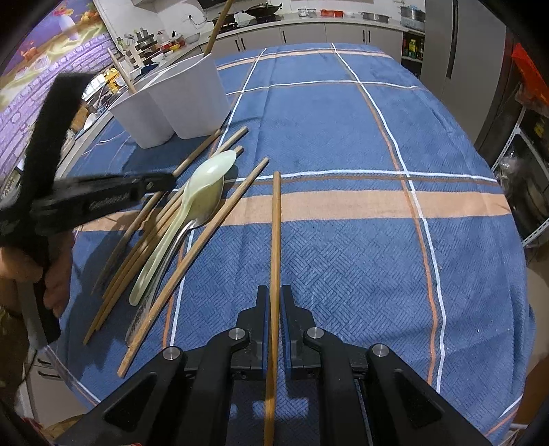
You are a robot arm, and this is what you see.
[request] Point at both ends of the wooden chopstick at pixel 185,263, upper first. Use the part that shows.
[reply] 267,158 and 119,375
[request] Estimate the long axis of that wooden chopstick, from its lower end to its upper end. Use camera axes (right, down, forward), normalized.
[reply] (0.53, -0.78, 0.35)
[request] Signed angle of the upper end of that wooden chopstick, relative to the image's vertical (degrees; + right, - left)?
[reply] 34
